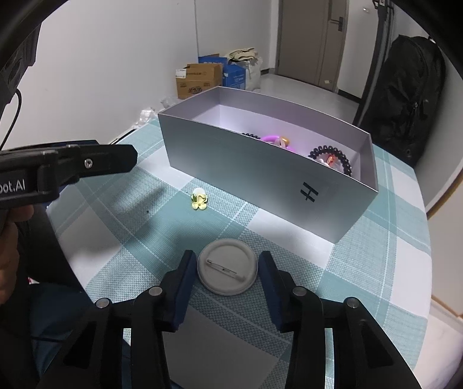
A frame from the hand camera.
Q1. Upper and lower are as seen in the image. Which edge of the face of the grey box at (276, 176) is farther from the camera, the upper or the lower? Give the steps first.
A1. Normal (right, down, forward): x=-0.52, y=0.63, z=-0.58
Result: the lower edge

